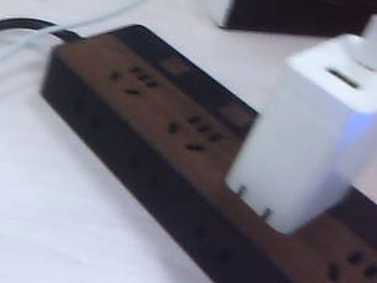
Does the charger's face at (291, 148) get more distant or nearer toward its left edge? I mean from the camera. more distant
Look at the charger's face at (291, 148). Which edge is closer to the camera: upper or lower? upper
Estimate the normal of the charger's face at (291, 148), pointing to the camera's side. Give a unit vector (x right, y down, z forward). (-0.68, 0.31, -0.66)
